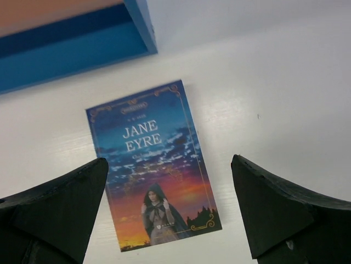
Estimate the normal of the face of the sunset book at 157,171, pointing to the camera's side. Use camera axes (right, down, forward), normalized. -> [-0.10, -0.03, -0.99]
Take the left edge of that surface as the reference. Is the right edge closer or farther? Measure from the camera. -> Closer.
